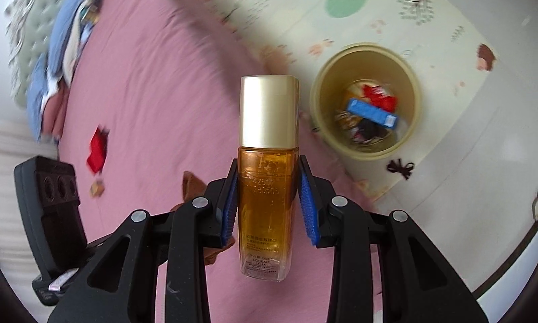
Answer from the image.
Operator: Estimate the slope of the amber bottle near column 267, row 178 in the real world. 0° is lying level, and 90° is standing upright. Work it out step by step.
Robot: Ends: upper column 273, row 74; lower column 261, row 280
Axis, lower to upper (right, down, forward): (0.05, -0.98, -0.21)
Up: (-0.42, 0.09, -0.90)
Result: 5°
